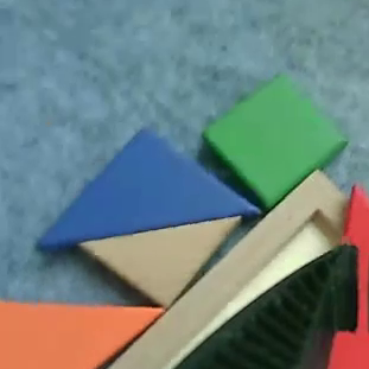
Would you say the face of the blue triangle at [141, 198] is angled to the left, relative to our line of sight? Yes.
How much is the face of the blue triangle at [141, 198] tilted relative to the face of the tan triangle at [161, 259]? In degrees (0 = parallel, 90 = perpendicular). 1 deg.
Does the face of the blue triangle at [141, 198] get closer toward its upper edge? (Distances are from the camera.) No.
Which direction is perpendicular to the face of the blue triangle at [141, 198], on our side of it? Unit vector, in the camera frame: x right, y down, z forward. x=-0.20, y=-0.27, z=-0.94
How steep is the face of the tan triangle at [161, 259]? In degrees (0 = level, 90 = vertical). 1 deg.
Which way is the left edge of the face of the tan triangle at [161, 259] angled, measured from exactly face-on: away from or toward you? Away.
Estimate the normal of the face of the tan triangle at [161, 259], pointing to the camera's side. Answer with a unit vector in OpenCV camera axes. x=-0.21, y=-0.26, z=-0.94
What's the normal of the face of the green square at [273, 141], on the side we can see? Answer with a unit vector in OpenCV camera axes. x=-0.22, y=-0.25, z=-0.94
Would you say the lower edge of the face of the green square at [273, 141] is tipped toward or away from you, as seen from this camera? Toward.
